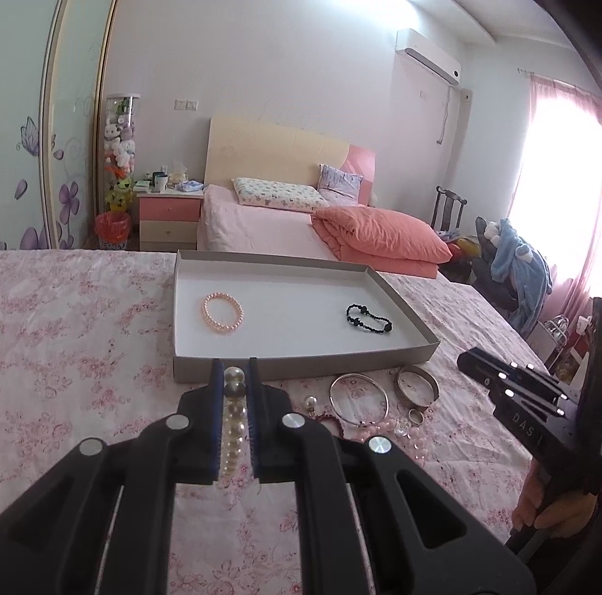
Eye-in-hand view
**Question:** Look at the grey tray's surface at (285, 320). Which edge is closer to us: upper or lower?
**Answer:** Lower.

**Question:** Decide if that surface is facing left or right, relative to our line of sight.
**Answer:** Right.

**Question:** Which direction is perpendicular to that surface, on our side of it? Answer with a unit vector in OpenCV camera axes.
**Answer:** [0.27, -0.81, -0.52]

